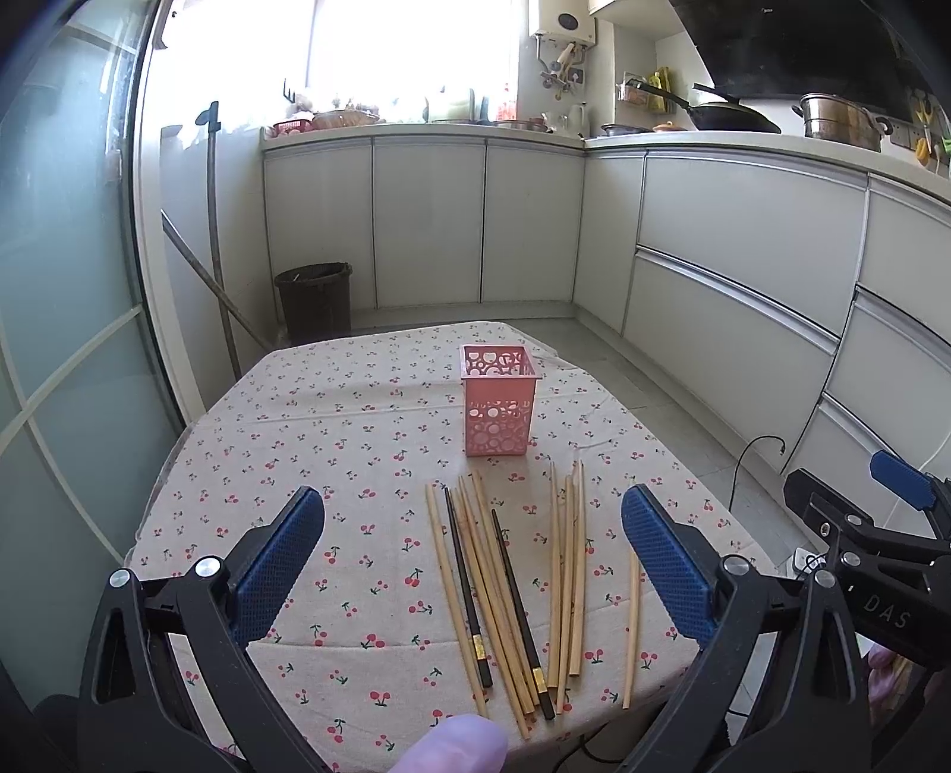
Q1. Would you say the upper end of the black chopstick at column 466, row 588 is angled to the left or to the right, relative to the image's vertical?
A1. Left

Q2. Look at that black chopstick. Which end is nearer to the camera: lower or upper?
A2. Lower

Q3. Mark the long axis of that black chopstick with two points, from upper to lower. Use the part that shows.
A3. column 446, row 486 and column 488, row 688

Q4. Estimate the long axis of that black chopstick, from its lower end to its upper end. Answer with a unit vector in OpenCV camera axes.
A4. x=-0.18, y=-0.49, z=0.85

